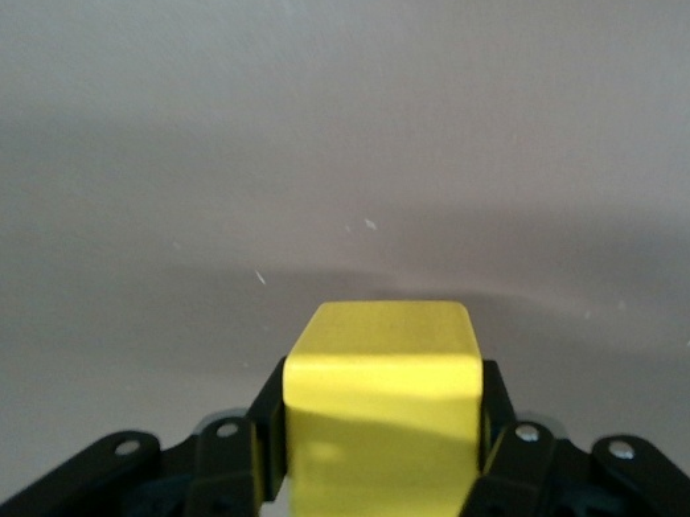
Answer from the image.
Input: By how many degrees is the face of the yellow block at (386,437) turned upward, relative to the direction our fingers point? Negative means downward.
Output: 4
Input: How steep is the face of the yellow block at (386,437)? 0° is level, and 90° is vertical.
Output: 8°.
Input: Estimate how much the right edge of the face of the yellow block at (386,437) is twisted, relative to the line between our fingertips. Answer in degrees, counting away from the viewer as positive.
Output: 1
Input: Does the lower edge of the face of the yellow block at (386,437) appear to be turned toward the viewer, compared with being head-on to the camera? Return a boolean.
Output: False
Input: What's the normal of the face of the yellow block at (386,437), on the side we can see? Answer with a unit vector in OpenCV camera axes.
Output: (-0.12, 0.16, -0.98)
